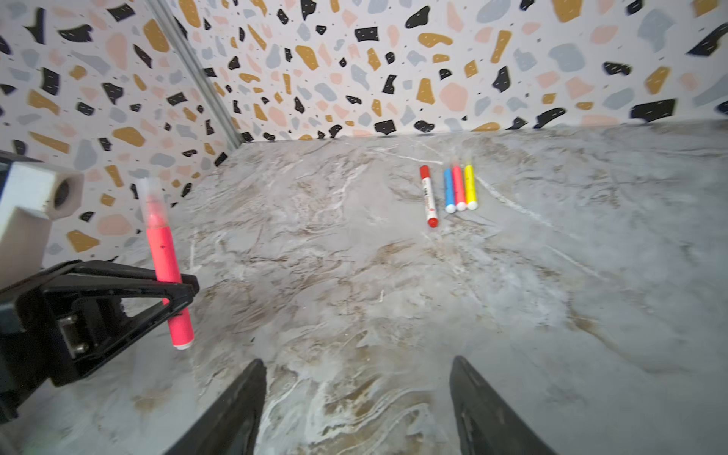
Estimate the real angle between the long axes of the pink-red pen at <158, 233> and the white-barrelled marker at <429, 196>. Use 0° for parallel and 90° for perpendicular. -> 56 degrees
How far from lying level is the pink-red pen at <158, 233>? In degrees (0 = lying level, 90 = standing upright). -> 55 degrees
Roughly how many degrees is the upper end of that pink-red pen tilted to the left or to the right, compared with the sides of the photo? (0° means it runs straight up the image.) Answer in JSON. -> {"direction": "left", "degrees": 13}
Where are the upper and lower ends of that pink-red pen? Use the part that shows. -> <146, 178> and <170, 286>
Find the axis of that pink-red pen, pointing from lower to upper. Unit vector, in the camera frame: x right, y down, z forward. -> x=-0.10, y=-0.98, z=-0.17
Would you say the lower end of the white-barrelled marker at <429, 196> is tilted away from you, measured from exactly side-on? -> No
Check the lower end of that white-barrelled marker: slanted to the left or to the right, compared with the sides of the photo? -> Right
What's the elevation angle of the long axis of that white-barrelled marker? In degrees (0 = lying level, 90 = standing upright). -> 0 degrees
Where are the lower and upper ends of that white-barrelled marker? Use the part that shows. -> <433, 227> and <424, 165>
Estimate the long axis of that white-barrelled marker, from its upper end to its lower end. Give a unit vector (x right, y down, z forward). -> x=-0.07, y=0.71, z=-0.70
